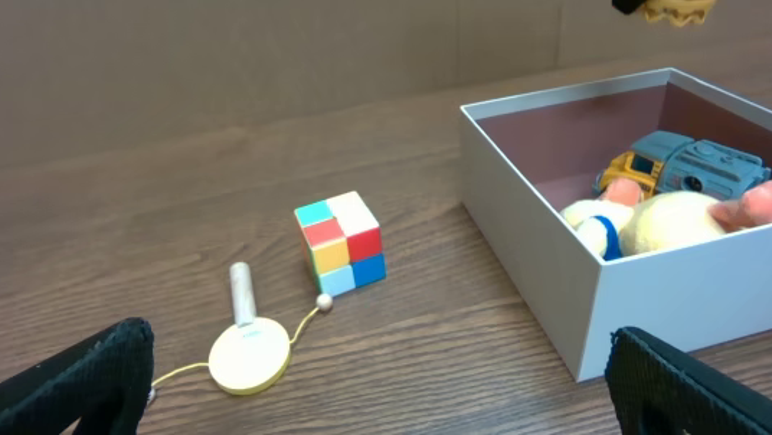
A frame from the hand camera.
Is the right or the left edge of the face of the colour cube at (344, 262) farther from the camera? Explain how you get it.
Normal (right, down, forward): (0.38, 0.55, -0.74)
Result: right

